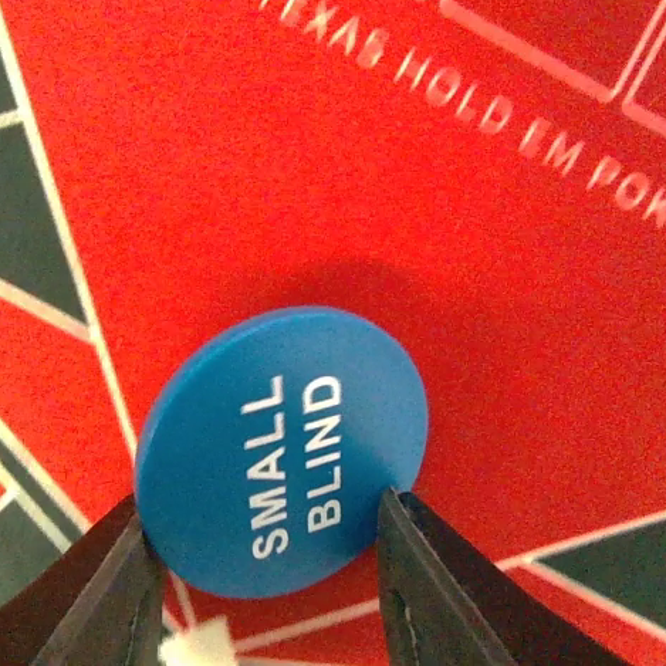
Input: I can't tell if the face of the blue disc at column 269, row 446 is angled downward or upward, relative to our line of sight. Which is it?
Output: Downward
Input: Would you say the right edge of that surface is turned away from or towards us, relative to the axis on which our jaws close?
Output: Away from us
